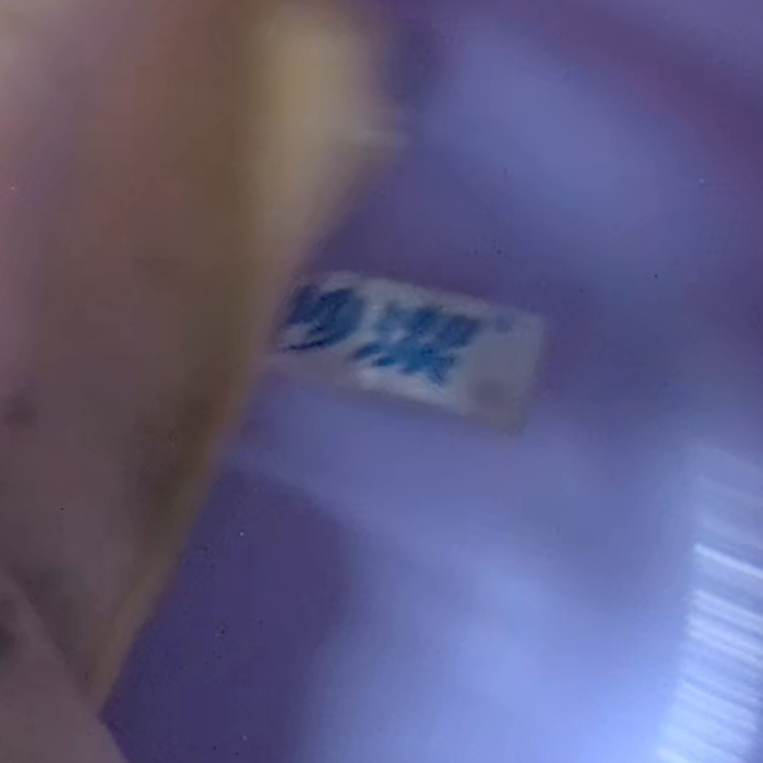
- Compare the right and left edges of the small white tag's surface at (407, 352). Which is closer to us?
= Left.
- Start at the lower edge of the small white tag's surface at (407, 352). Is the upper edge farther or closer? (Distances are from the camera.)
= Closer.
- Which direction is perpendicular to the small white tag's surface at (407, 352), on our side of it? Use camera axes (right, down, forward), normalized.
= (0.36, 0.30, -0.89)
